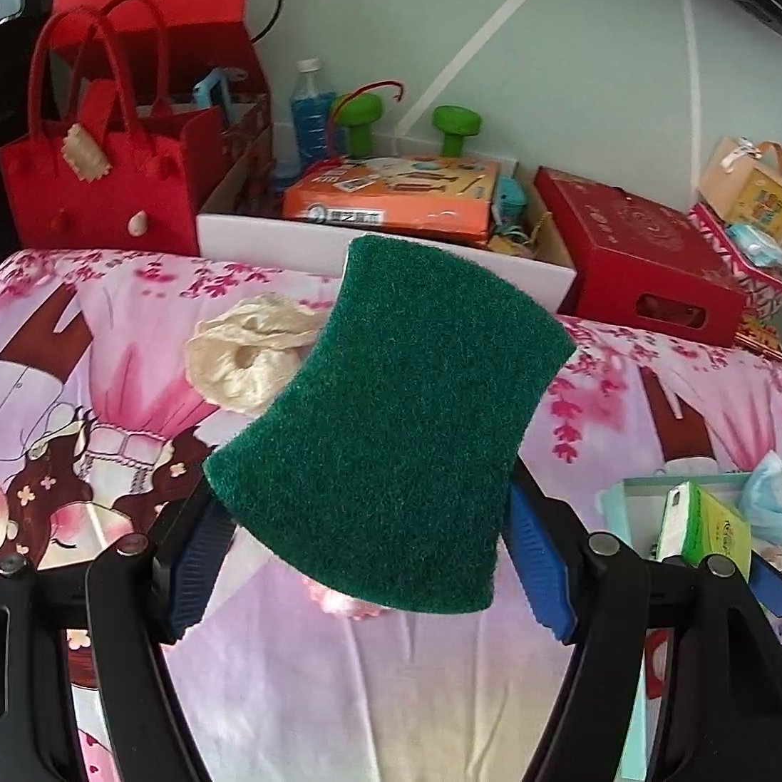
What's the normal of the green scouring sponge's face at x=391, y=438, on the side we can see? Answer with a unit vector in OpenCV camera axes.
[0.16, -0.33, -0.93]
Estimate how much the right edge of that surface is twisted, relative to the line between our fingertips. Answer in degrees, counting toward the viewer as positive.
-5
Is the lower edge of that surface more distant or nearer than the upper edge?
Nearer
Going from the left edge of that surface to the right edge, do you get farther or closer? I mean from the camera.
Farther
